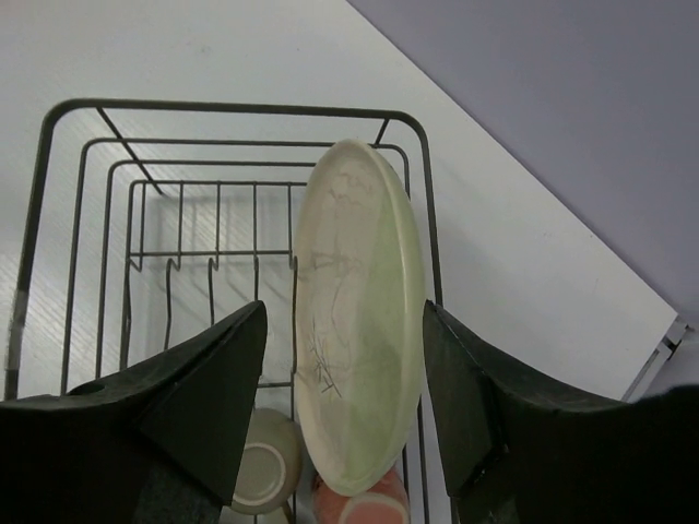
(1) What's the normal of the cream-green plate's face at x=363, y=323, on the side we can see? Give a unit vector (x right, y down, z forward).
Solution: (-0.93, -0.05, -0.37)
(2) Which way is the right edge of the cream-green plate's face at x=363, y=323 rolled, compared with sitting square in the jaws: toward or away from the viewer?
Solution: Toward.
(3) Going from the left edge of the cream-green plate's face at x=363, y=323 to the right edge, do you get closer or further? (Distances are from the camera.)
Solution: Closer.
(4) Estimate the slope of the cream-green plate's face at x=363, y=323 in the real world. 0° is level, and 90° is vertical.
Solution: 75°.
